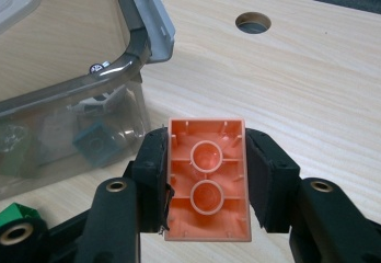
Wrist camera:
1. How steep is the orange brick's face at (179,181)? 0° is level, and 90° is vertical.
5°
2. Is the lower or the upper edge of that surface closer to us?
the lower edge
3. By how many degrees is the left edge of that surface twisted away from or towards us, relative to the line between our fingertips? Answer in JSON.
{"direction": "away", "degrees": 3}
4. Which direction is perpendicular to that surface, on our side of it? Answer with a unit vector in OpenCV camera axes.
(-0.02, -0.42, -0.91)
